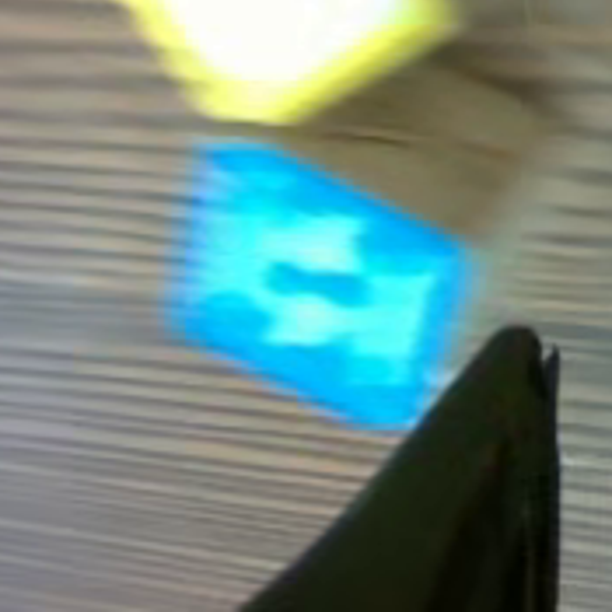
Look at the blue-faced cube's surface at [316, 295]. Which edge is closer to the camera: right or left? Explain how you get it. Normal (right, down, forward): [-0.50, 0.53, -0.69]
Result: The right edge.
